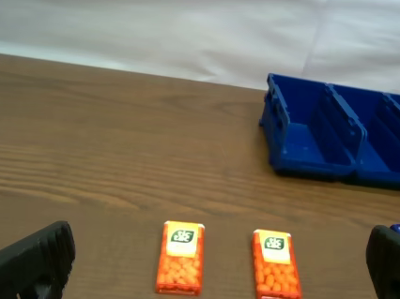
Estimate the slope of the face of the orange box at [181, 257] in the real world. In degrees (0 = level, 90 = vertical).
5 degrees
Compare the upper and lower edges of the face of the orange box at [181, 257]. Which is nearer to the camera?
the lower edge
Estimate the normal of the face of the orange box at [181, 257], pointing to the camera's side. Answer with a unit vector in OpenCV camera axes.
(0.09, -0.76, -0.64)
